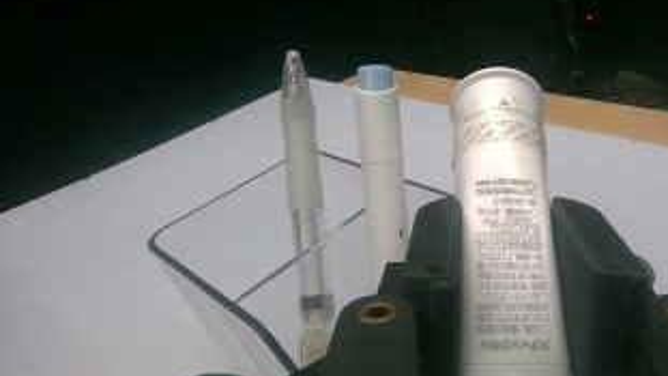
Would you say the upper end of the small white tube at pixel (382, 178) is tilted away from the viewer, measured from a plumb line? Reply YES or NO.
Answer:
YES
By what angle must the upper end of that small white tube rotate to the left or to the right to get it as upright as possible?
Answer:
turn it 12° to the left
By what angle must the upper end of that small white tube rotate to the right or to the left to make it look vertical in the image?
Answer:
turn it 2° to the right
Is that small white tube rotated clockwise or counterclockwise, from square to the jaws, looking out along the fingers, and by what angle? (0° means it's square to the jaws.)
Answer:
0°
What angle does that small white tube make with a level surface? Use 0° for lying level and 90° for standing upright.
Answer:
69°
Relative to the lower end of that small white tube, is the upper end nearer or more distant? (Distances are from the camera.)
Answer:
nearer
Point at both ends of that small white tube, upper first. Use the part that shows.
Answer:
(378, 65) and (386, 288)
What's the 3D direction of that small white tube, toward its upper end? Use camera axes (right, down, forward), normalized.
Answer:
x=-0.06, y=-0.97, z=-0.23
